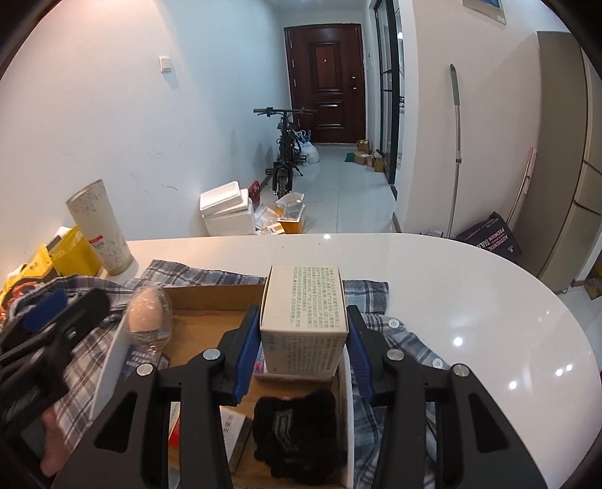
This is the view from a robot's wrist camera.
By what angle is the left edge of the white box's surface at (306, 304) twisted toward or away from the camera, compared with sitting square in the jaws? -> 0°
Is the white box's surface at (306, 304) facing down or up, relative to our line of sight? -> Up
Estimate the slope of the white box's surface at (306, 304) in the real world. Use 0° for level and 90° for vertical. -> 7°
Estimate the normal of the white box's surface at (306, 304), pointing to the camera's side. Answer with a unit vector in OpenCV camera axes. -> (0.01, -0.83, -0.56)
